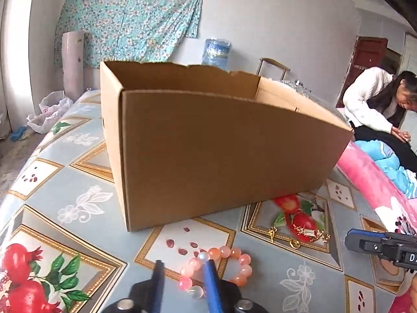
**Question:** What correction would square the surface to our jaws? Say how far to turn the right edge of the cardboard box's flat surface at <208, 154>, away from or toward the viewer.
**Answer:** Turn it 21° toward the viewer

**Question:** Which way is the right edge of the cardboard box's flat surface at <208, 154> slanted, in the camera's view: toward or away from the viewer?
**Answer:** Away

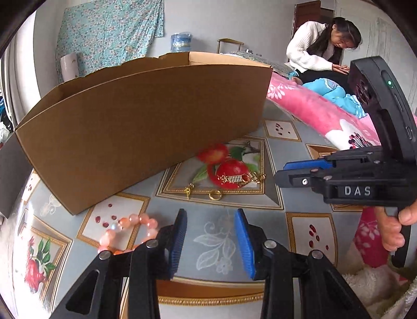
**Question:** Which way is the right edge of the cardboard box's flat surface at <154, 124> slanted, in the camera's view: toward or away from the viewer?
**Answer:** Away

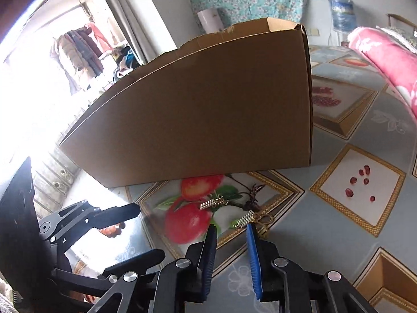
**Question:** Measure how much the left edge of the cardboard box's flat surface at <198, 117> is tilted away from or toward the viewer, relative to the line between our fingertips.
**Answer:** 5° away

